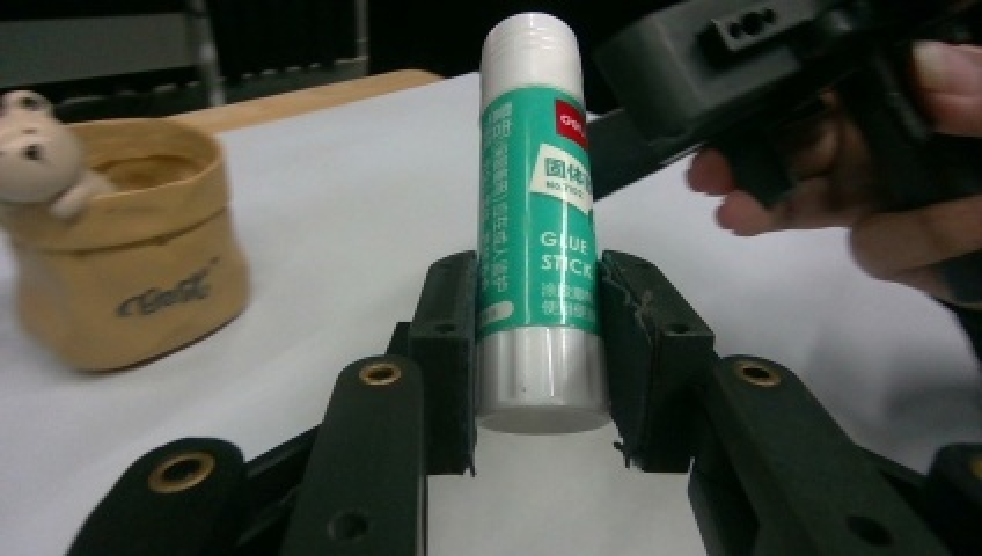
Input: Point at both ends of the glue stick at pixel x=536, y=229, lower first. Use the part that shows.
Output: x=539, y=432 and x=532, y=12
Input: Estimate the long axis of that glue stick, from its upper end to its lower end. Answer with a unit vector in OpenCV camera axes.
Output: (-0.02, 0.92, -0.39)
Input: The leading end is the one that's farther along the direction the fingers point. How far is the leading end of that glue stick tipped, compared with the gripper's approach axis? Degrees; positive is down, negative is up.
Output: -50
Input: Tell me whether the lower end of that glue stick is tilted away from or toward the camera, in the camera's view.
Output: Toward
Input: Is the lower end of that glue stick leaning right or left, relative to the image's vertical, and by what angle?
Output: Right by 1 deg
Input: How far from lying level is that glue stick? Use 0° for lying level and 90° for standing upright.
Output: 30 deg
